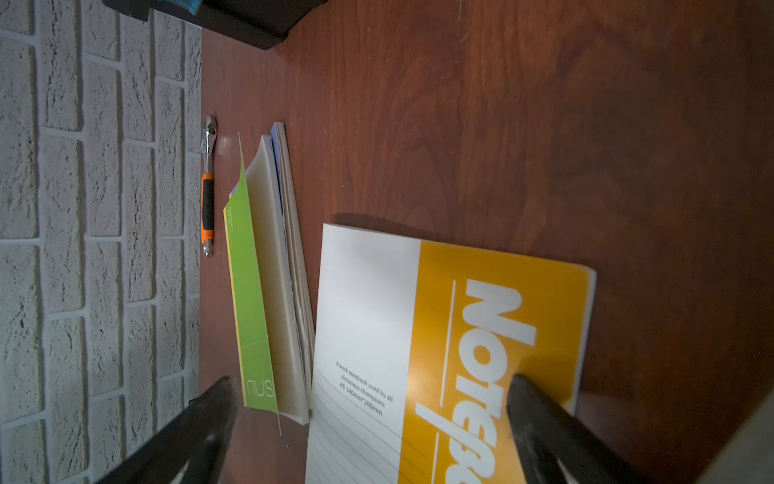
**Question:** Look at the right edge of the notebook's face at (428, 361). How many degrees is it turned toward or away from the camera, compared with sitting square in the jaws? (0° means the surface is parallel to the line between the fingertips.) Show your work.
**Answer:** Normal (right, down, forward): (-0.69, 0.01, -0.72)
Line between the fingertips: (1.00, 0.01, 0.04)
Result: 46° toward

